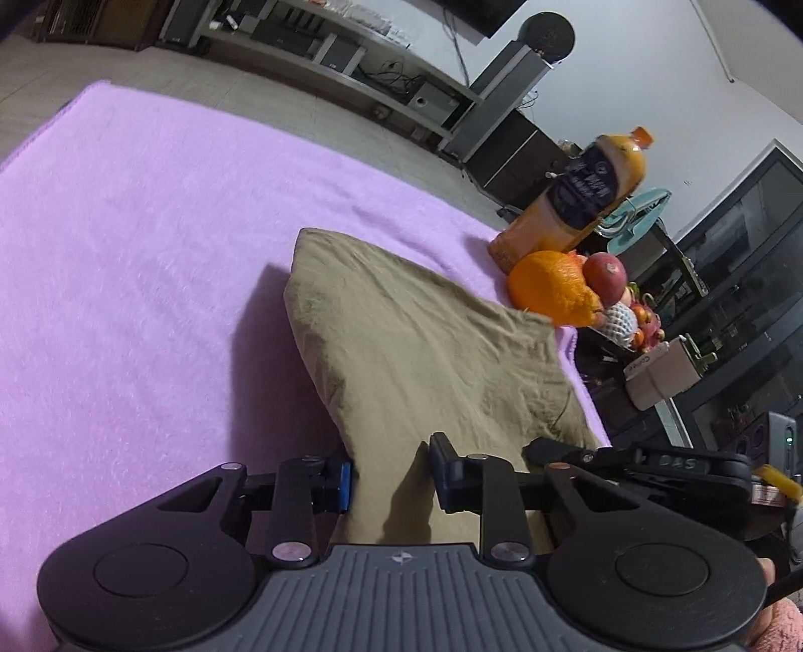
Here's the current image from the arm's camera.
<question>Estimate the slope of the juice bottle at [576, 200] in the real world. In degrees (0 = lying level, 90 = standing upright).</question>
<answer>86°</answer>
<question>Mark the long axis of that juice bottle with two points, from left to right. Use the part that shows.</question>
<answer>[498, 266] and [652, 137]</answer>
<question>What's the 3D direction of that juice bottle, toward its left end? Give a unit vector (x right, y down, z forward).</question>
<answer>[-0.61, 0.55, 0.57]</answer>
